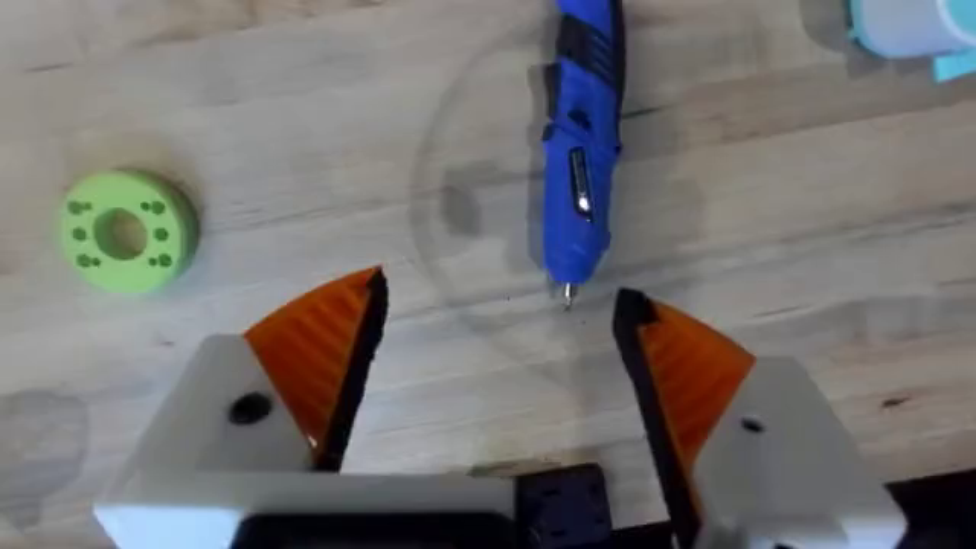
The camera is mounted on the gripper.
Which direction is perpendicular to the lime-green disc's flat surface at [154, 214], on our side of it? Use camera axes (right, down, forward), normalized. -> [0.00, 0.24, -0.97]
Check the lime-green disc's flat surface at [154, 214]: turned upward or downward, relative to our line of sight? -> down
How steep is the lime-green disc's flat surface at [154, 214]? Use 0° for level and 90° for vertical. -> 0°
